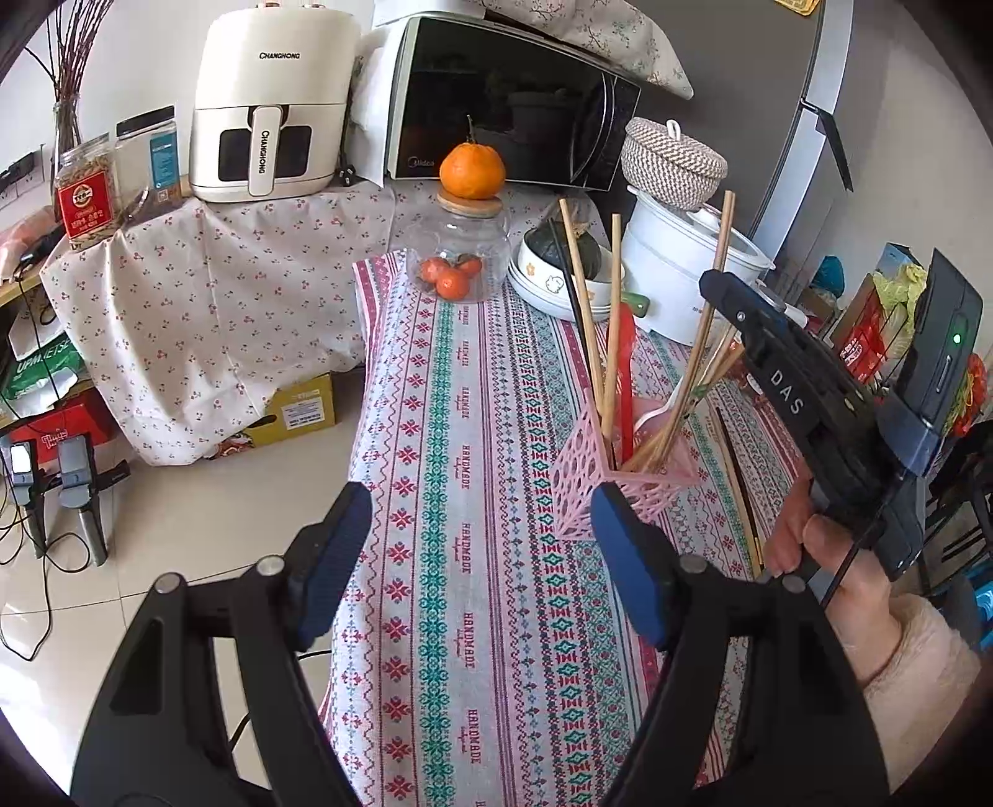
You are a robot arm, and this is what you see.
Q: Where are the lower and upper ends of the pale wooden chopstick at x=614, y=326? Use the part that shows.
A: x=605, y=440 and x=615, y=213
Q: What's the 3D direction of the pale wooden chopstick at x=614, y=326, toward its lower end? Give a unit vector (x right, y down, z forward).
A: [0.07, 0.85, 0.52]
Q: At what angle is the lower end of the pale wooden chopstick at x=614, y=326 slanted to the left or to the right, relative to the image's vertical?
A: To the left by 3 degrees.
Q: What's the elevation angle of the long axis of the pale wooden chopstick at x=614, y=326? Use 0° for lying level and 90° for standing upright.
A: 67 degrees.
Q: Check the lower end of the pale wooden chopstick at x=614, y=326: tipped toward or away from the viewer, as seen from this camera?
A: Away from the viewer.
